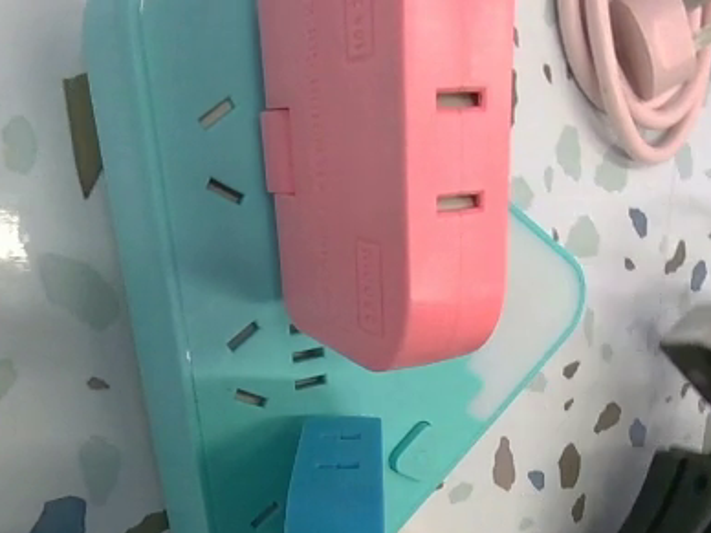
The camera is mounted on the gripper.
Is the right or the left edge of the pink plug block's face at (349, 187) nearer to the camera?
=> right
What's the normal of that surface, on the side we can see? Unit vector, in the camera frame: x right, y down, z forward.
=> x=-0.83, y=0.13, z=-0.55
